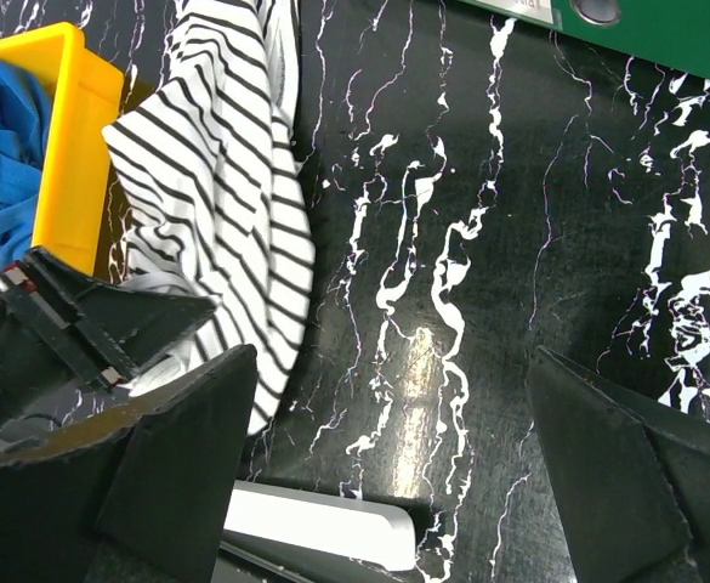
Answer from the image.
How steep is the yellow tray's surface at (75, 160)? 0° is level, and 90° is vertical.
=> 76 degrees.
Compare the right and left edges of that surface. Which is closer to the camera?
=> Left.
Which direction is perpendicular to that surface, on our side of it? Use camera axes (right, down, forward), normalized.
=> x=0.95, y=0.11, z=-0.28
